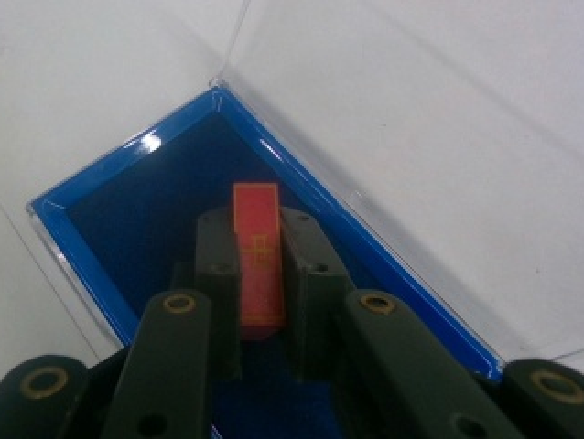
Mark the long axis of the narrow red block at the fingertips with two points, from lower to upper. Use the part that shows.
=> <264, 339> and <254, 182>
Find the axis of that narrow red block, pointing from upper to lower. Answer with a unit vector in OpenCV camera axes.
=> x=0.09, y=0.92, z=-0.38
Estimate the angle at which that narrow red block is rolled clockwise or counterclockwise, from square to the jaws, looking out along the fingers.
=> Counterclockwise by 2 deg.
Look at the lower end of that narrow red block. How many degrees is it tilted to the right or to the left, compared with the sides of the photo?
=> To the right by 4 deg.
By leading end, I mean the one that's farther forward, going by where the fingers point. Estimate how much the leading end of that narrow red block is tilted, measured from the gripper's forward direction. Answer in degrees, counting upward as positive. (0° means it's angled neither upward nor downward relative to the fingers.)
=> 49
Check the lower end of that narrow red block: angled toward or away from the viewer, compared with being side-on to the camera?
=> Toward the viewer.
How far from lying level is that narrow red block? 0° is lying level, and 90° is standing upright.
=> 1 deg.
